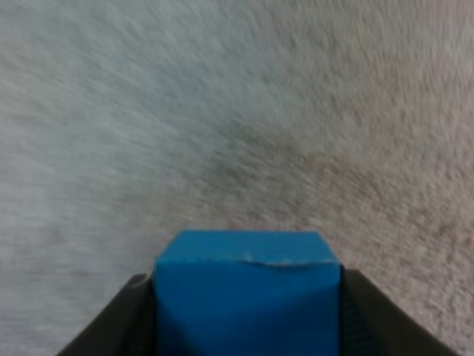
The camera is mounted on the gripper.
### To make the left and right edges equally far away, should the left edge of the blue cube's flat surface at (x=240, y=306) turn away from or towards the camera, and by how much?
0°

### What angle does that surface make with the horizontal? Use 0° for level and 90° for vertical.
4°

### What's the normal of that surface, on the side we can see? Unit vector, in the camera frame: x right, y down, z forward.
[-0.01, 0.00, -1.00]

